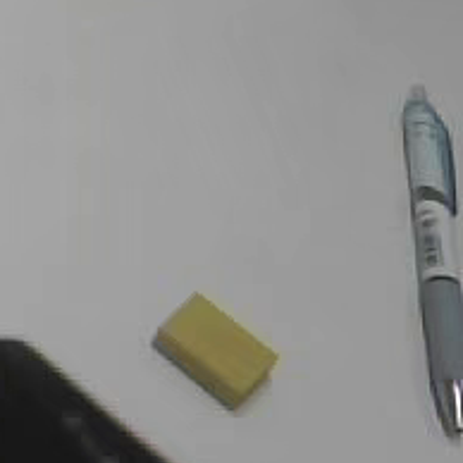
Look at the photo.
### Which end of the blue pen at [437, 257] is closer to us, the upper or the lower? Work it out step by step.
Ends: lower [452, 435]; upper [422, 86]
Axis, upper to lower (right, down, forward): [-0.05, 0.78, -0.62]
Result: Lower.

